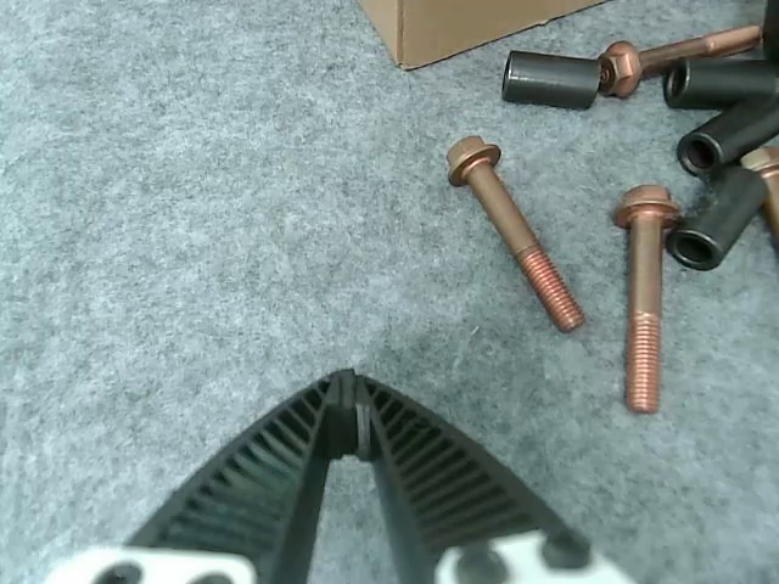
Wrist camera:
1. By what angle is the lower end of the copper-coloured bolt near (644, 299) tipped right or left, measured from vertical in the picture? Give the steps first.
Ends: lower (643, 413); upper (646, 186)
Result: 1 deg left.
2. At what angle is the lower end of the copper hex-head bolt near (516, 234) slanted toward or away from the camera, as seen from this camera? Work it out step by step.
Ends: lower (574, 329); upper (459, 141)
Axis, upper to lower (right, down, forward): [0.43, 0.85, -0.30]
Result: 17 deg toward.
